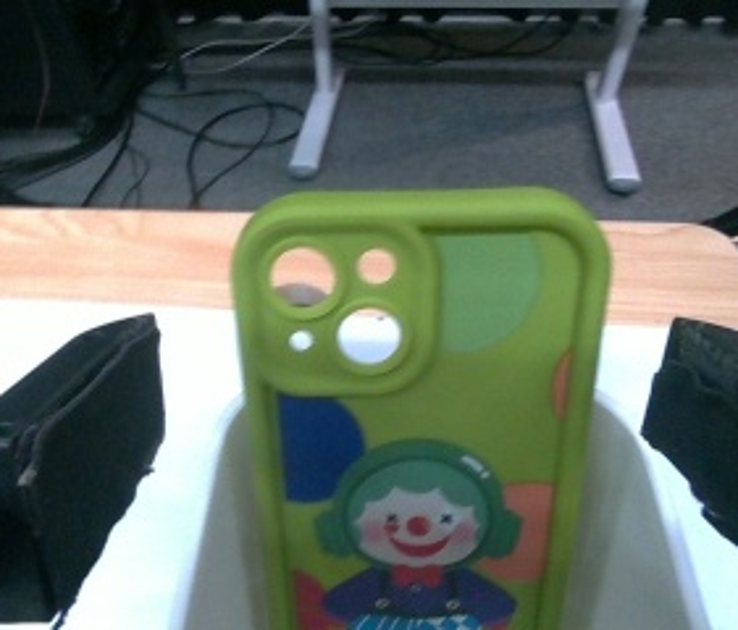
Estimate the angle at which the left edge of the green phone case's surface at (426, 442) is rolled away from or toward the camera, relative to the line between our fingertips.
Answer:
away by 1°
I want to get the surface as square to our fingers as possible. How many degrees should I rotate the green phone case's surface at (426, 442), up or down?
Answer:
turn it up by 4°
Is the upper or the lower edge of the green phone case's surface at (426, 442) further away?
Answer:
lower
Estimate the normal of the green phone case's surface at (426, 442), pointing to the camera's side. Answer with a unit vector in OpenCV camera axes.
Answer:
[0.01, 0.37, -0.93]
